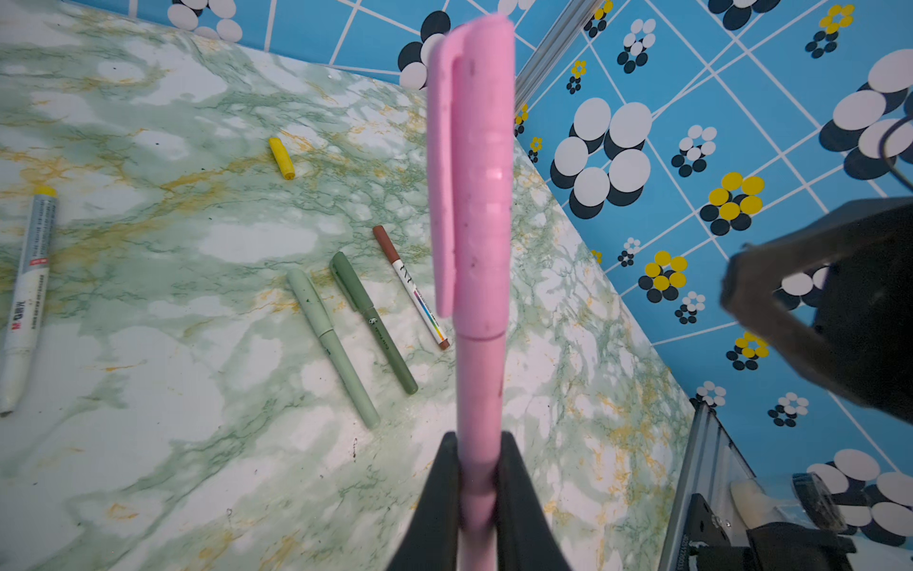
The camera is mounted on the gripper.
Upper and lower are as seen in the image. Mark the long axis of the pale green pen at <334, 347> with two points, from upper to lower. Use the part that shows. <293, 269> and <375, 426>
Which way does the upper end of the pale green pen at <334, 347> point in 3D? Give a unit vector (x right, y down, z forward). [-0.53, -0.84, 0.11]
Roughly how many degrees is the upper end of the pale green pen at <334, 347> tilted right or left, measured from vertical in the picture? left by 28 deg
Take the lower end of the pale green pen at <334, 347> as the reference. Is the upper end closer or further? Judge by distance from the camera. further
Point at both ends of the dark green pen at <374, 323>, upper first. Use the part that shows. <333, 254> and <415, 392>
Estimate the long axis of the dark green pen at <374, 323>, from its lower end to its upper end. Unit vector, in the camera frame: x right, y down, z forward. [-0.56, -0.82, 0.09]
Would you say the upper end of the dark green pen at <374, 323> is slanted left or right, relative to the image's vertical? left
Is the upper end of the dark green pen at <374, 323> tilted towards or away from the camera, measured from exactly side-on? away
